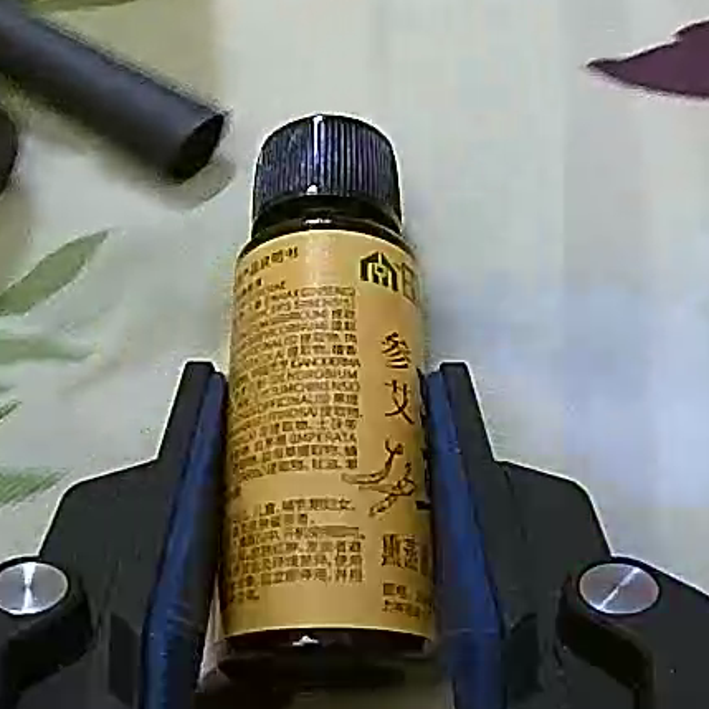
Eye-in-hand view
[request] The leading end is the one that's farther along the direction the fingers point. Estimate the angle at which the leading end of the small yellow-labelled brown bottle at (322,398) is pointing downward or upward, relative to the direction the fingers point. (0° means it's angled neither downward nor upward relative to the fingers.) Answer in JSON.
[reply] {"direction": "up", "degrees": 36}
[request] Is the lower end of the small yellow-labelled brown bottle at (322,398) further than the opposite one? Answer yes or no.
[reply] No.
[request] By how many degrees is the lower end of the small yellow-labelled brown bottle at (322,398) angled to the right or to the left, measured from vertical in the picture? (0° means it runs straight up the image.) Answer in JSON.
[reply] {"direction": "none", "degrees": 0}
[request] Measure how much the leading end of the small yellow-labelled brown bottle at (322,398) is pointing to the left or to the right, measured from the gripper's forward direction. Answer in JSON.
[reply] {"direction": "none", "degrees": 0}
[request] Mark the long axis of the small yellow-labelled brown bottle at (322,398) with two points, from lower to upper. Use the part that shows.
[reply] (321,678) and (323,116)
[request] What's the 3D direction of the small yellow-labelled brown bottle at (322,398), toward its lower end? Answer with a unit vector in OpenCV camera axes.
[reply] (0.01, 0.88, -0.47)
